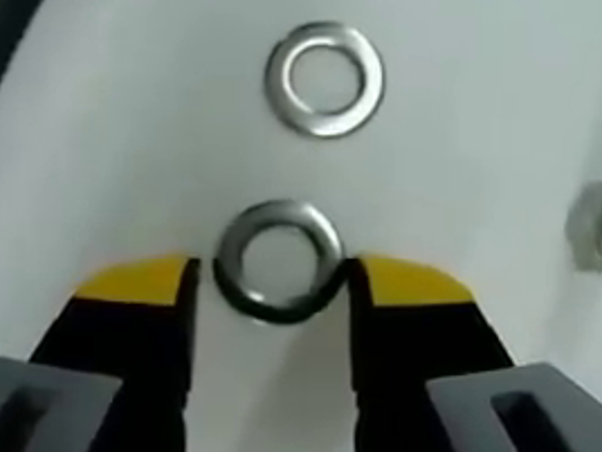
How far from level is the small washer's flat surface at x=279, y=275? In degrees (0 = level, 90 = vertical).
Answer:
1 degree
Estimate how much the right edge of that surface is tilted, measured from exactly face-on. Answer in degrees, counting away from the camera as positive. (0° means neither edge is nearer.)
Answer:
1
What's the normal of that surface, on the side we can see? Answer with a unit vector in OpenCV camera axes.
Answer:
(0.07, -0.04, -1.00)
